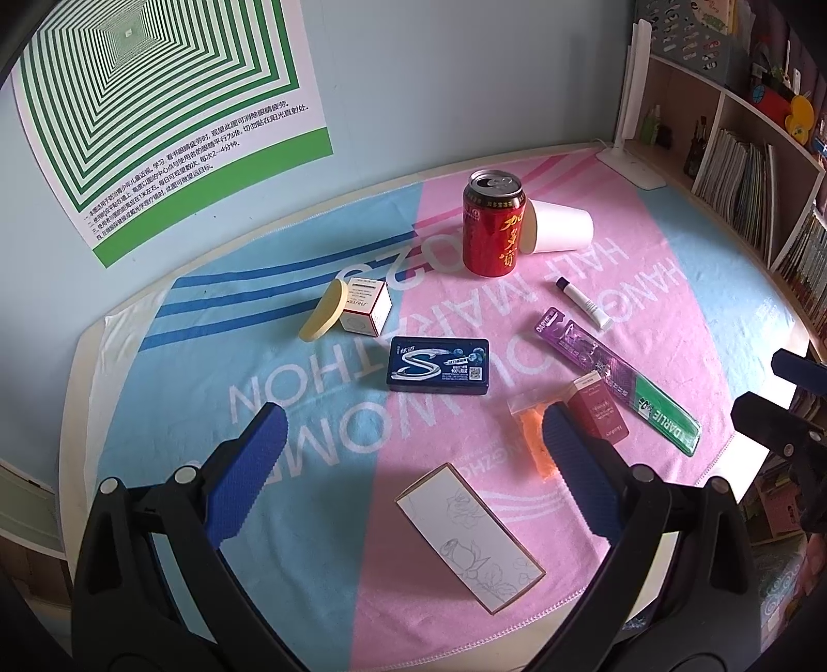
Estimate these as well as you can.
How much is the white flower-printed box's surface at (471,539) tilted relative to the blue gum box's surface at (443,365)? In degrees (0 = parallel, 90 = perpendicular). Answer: 1 deg.
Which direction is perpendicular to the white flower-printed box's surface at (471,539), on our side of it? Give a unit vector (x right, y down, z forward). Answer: x=-0.10, y=-0.54, z=-0.84
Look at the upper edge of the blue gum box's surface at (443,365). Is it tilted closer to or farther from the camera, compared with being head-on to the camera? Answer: Farther.
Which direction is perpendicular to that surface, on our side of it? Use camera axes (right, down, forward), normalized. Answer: x=-0.10, y=-0.52, z=-0.85
